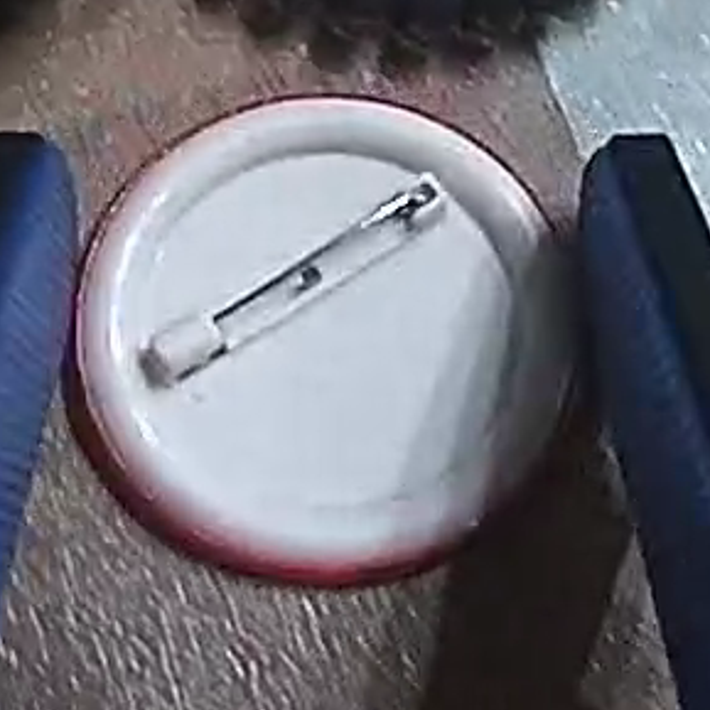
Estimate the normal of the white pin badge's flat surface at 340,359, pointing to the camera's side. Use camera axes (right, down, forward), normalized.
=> (0.05, -0.16, -0.99)
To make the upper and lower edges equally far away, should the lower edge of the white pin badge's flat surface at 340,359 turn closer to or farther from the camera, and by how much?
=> turn it farther from the camera by 9 deg
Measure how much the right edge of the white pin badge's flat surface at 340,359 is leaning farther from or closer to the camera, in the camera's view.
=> farther by 3 deg
